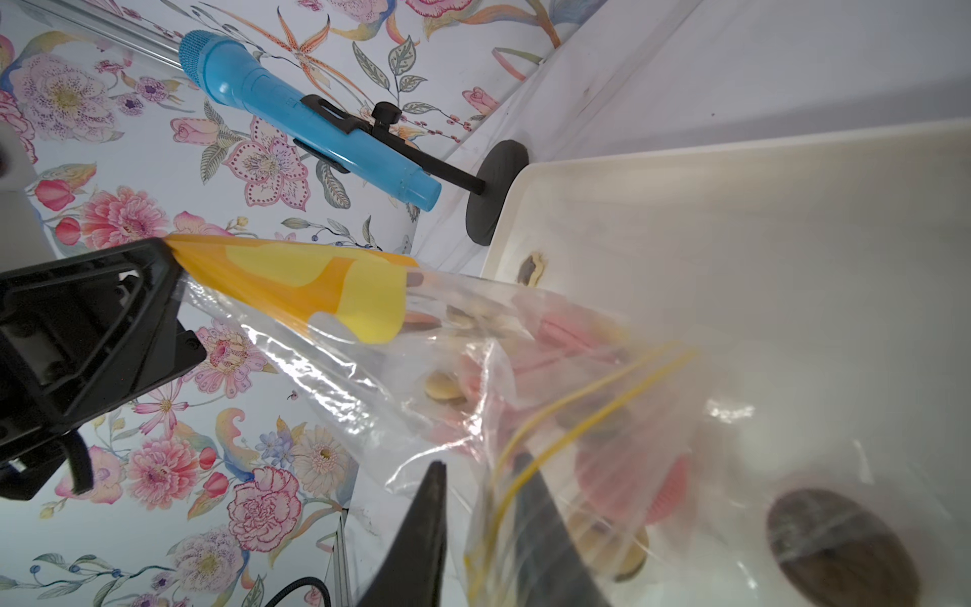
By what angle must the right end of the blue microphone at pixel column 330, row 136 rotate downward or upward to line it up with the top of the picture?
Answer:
turn it 31 degrees upward
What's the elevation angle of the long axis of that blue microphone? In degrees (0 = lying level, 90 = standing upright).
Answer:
63 degrees
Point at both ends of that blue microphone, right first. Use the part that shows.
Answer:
column 436, row 200 and column 180, row 45
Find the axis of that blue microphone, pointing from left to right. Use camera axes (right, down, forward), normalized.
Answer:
(0.87, 0.49, 0.03)
